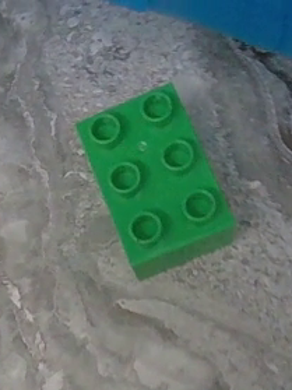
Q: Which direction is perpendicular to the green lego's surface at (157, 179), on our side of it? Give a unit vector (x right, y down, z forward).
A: (-0.10, -0.36, -0.93)
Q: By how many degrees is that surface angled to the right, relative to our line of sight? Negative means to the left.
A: -5
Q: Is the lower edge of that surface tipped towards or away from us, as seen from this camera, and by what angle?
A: 23 deg towards us.
